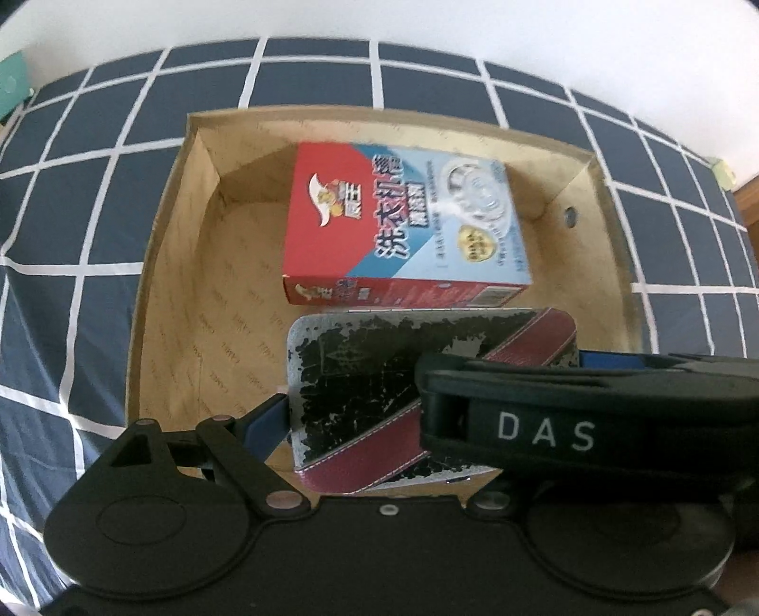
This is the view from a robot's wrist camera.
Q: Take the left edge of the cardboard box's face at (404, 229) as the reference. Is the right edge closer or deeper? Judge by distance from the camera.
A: Deeper
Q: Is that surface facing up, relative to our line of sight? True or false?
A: True
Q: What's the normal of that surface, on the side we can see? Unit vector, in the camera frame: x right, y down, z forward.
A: (0.13, -0.31, -0.94)
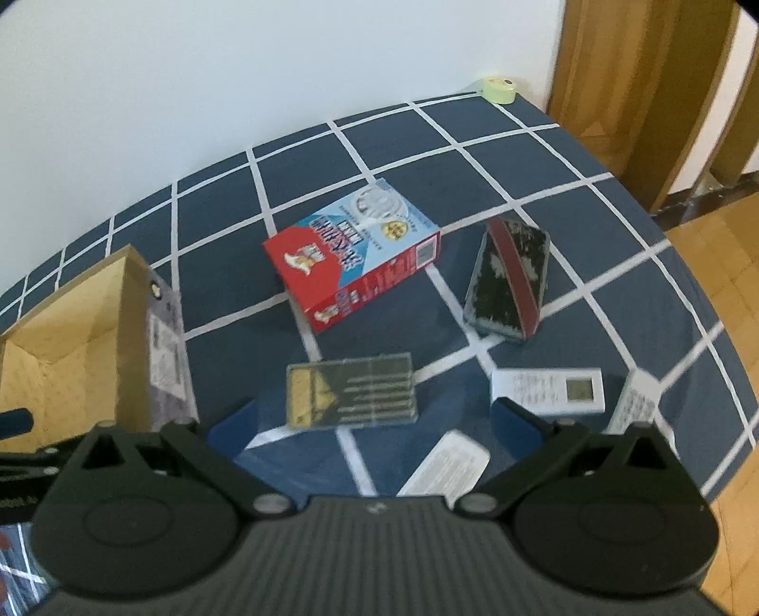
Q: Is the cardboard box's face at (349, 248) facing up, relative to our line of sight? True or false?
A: True
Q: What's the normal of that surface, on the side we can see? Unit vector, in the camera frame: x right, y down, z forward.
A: (-0.09, -0.47, -0.88)
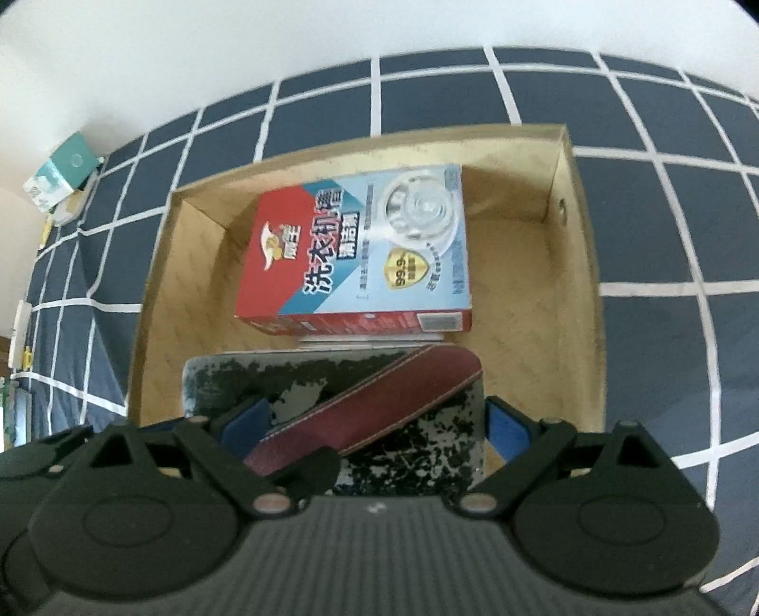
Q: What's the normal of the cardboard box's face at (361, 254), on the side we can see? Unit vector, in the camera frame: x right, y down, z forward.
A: (-0.26, -0.31, -0.91)
